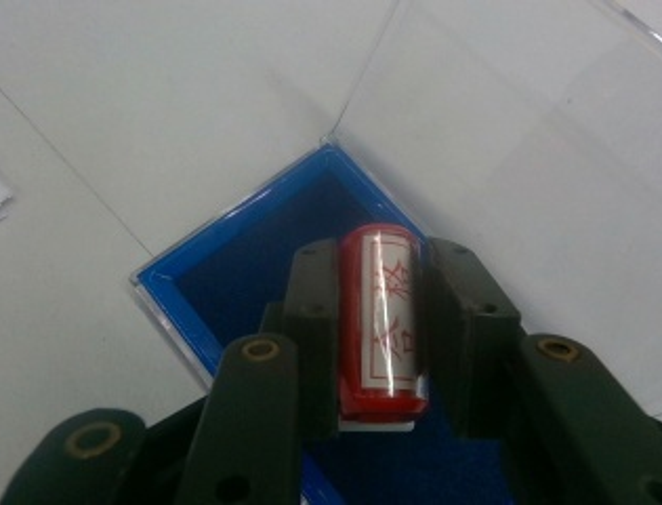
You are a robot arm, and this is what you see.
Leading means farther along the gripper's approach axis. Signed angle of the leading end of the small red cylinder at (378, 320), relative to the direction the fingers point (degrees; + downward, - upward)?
-47
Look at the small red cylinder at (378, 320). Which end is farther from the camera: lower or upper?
The upper end
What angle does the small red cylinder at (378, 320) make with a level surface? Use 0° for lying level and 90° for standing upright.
4 deg
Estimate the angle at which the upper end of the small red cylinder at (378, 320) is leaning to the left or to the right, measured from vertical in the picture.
0 deg
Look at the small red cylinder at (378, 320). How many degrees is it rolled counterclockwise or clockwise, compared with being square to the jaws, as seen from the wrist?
Clockwise by 3 deg
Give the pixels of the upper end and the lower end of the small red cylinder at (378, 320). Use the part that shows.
(378, 224) and (378, 422)
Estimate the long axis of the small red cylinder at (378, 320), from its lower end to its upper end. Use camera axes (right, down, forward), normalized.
[0.04, -0.91, 0.42]
